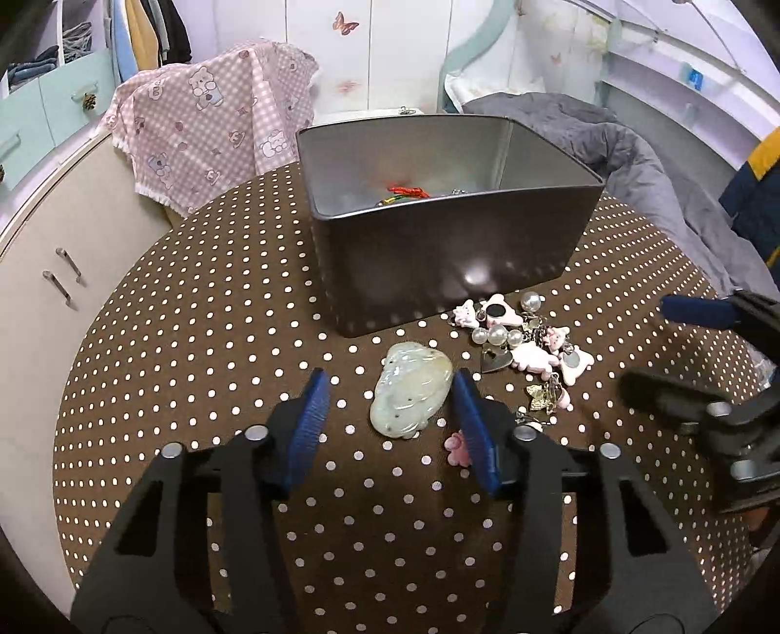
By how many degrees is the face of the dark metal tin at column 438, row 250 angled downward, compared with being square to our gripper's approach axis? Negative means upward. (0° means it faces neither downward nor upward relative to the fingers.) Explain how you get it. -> Normal (right, down, forward): x=0.32, y=0.77, z=-0.55
Fingers: x=-0.01, y=-0.31, z=0.95
Result: 36
